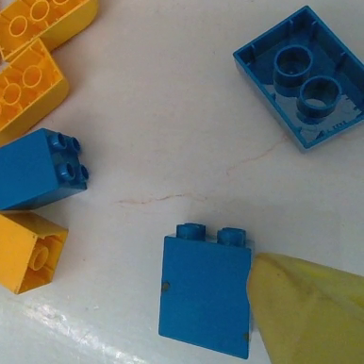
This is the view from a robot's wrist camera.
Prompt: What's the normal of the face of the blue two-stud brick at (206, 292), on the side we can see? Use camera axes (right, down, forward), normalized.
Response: x=-0.22, y=-0.06, z=-0.97

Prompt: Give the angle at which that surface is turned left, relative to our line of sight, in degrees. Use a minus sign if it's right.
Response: 10

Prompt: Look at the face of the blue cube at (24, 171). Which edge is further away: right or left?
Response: The left edge

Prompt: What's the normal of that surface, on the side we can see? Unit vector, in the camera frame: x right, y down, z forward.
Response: x=-0.19, y=-0.05, z=-0.98

